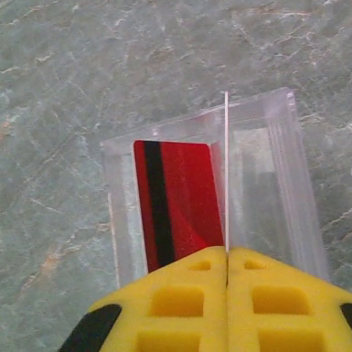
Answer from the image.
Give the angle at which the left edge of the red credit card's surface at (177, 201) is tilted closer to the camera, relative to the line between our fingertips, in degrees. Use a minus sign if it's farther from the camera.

53

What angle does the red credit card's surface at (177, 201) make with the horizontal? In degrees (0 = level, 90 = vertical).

68 degrees

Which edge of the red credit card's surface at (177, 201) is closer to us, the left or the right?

left

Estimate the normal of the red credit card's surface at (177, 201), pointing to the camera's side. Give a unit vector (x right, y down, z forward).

x=0.71, y=-0.18, z=-0.68

